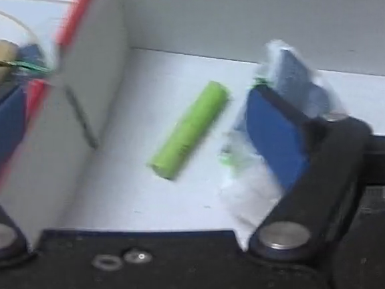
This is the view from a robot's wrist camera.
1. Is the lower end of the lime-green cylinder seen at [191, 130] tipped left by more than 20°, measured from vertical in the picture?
Yes.
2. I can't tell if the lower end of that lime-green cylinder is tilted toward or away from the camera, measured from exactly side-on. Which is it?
Toward the camera.
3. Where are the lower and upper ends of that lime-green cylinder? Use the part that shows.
[158, 176] and [223, 84]
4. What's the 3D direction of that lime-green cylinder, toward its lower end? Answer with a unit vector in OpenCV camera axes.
x=-0.53, y=0.77, z=-0.36
